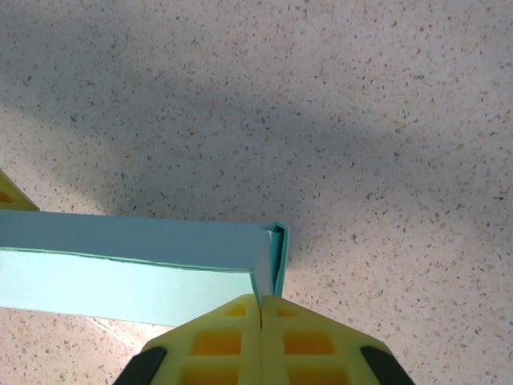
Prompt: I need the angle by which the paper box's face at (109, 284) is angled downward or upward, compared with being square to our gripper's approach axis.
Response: Downward by 7 deg

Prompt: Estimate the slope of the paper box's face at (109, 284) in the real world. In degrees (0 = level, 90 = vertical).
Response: 40 deg

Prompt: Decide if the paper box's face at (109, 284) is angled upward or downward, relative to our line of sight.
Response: Downward

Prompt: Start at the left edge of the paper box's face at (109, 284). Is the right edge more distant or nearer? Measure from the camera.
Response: Nearer

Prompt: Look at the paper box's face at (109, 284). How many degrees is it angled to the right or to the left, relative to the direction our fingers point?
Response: To the left by 9 deg

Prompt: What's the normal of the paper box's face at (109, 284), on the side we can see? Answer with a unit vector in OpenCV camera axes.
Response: [-0.16, 0.54, -0.83]

